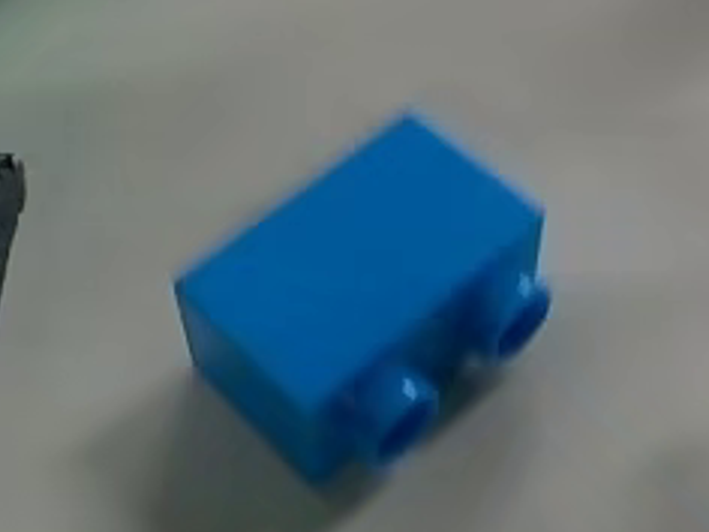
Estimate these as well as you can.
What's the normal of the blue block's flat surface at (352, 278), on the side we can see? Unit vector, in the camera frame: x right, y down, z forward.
[-0.12, -0.56, -0.82]
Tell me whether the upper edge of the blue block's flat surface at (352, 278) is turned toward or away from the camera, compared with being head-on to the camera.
Away
